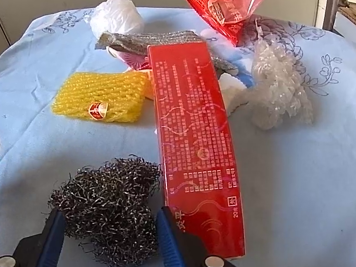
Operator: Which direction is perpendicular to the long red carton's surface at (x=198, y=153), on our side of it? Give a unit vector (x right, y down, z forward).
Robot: x=0.03, y=-0.40, z=-0.92
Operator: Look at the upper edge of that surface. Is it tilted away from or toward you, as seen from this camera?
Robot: away from me
